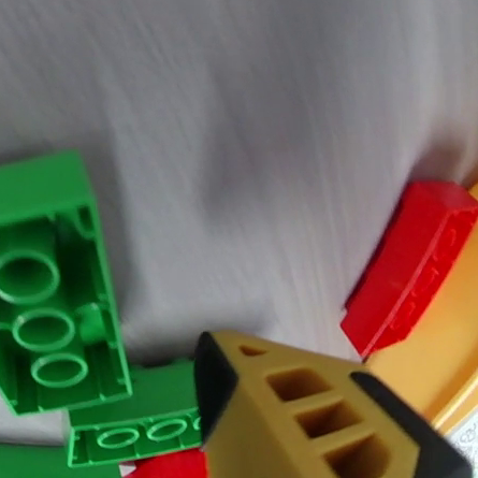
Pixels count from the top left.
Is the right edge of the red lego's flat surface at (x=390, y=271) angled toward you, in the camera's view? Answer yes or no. Yes.
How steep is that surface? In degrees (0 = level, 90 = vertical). 89°.
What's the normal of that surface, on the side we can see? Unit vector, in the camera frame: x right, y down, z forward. [-0.83, -0.04, -0.55]
